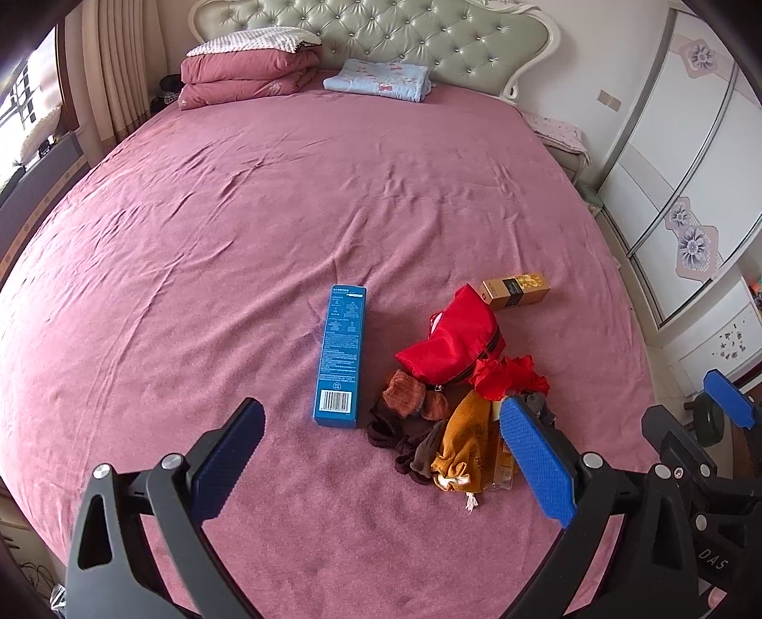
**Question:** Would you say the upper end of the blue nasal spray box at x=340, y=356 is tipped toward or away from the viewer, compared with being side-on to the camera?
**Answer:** Away.

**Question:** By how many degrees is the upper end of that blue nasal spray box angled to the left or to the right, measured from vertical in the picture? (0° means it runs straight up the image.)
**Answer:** Right by 6°.

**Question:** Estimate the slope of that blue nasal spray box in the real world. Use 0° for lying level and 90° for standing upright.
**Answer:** 0°.

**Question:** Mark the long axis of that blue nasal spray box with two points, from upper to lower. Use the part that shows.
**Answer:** x=349, y=285 and x=333, y=427

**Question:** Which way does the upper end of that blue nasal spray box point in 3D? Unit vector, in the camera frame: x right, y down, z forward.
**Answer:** x=0.04, y=-0.83, z=0.56

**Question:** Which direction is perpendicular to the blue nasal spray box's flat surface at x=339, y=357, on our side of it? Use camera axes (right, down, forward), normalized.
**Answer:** x=0.08, y=-0.55, z=-0.83

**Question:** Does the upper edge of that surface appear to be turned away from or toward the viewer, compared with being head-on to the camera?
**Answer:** Away.

